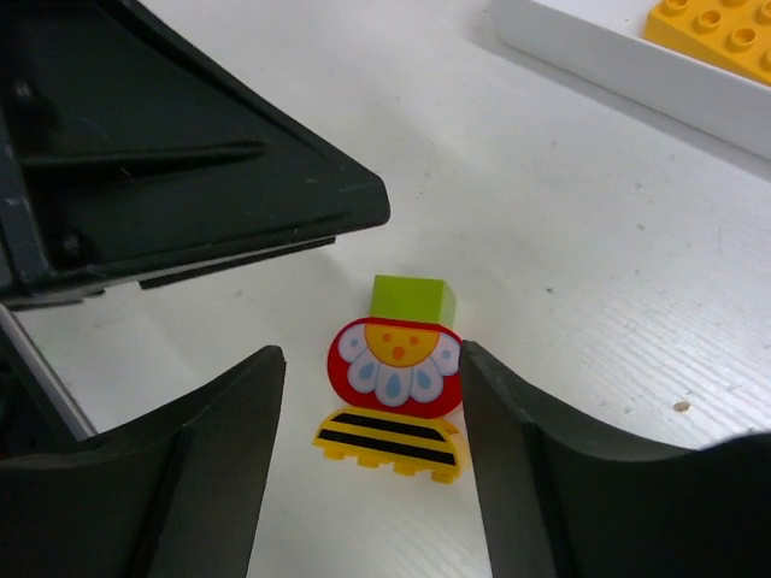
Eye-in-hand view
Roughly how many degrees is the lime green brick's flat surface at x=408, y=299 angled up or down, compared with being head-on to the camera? 16 degrees up
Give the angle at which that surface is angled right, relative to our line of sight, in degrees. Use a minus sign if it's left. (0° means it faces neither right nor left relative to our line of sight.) -18
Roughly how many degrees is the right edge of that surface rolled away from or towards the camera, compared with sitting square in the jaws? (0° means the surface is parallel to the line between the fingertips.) 19 degrees towards the camera
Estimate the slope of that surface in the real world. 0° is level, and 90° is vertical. 4 degrees
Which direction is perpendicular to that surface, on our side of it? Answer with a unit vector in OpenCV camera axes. x=-0.35, y=-0.28, z=-0.90
